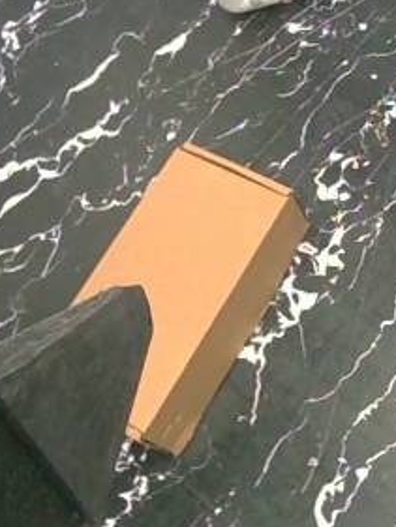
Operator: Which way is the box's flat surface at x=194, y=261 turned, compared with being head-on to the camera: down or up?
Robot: up
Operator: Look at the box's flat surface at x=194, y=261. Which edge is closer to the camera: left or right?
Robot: the right edge
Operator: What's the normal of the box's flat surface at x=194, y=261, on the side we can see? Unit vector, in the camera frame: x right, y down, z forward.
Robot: [-0.31, -0.36, -0.88]
